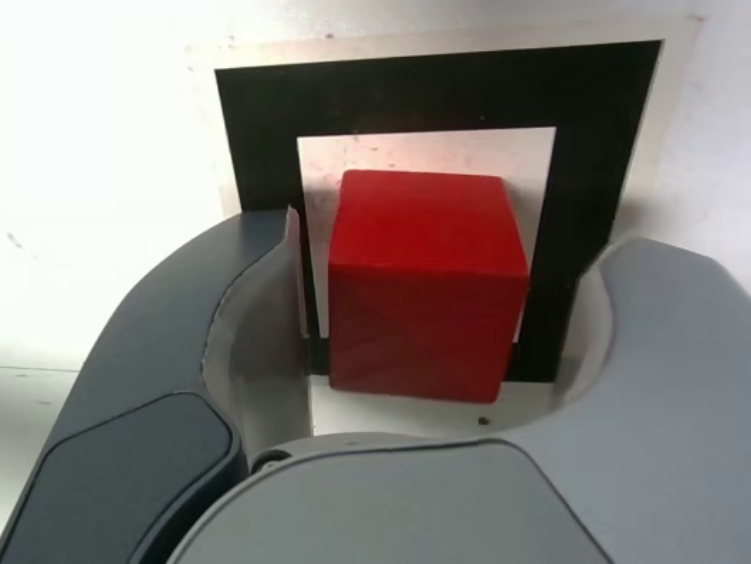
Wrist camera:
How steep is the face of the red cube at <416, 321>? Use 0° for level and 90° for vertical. 5°
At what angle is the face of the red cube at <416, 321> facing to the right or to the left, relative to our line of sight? 0°
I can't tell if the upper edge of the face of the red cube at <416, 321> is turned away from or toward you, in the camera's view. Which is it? toward
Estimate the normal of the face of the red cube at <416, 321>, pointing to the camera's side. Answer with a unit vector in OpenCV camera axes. x=-0.05, y=0.56, z=-0.83
